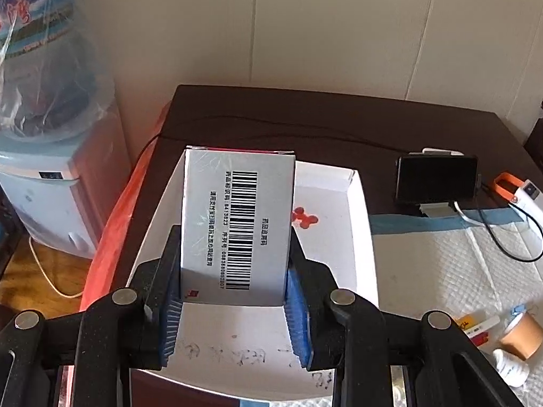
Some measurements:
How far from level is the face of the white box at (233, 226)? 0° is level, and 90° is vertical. 53 degrees
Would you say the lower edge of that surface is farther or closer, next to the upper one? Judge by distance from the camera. farther
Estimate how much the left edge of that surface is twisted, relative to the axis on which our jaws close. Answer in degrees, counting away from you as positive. -2
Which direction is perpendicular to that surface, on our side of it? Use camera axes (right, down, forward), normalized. [0.17, 0.18, -0.97]
